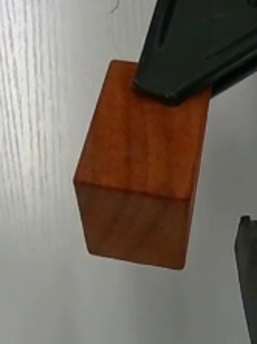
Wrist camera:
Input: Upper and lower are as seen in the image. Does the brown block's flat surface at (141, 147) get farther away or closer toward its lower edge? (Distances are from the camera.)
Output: closer
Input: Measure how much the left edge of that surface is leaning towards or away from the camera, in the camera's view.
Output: away by 4 degrees
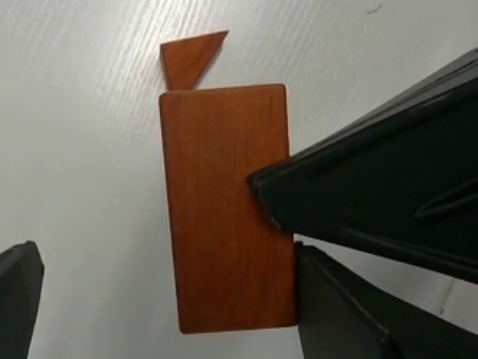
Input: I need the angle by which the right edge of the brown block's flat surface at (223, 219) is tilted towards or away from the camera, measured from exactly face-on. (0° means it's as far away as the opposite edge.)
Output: away by 3 degrees
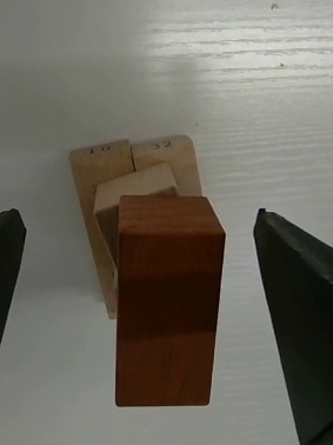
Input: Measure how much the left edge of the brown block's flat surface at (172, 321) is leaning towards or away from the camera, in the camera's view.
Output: towards by 7 degrees
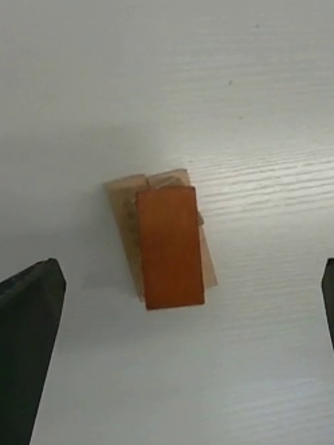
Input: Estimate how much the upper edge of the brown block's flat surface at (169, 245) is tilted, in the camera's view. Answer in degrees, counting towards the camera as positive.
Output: 6
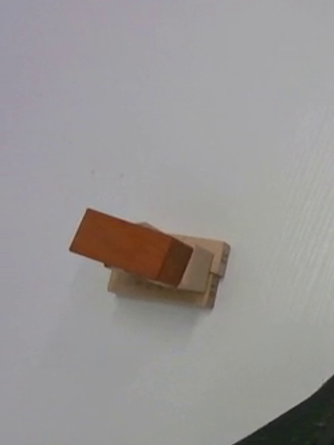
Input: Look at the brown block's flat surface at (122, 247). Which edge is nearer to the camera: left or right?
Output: right
